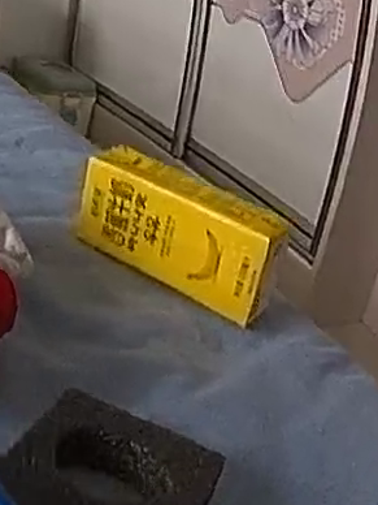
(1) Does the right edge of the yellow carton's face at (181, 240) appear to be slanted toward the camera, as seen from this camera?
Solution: Yes.
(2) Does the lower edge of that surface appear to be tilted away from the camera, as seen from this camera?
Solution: Yes.
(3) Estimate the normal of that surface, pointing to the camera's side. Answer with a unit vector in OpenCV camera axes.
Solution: [-0.46, 0.24, -0.85]
